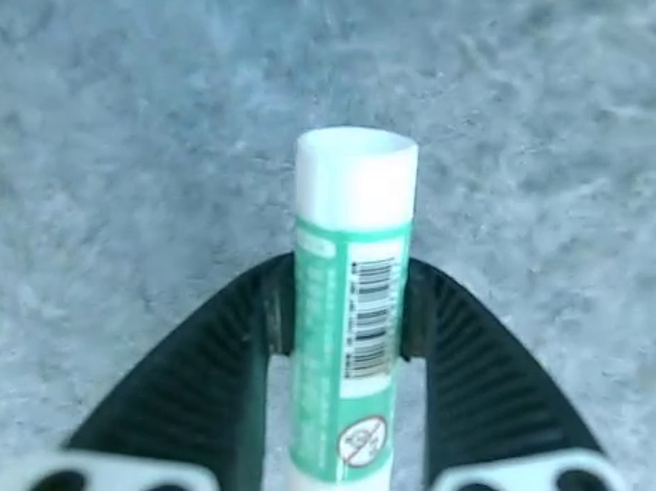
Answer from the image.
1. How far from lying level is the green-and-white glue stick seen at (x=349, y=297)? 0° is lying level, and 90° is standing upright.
12°
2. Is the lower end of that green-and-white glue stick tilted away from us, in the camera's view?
yes
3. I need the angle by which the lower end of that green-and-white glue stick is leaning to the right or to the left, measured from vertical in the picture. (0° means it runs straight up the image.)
to the left by 1°
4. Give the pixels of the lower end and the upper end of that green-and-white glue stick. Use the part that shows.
(x=344, y=490) and (x=352, y=127)
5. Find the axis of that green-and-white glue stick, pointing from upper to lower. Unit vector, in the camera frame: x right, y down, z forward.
(-0.01, 0.94, 0.33)
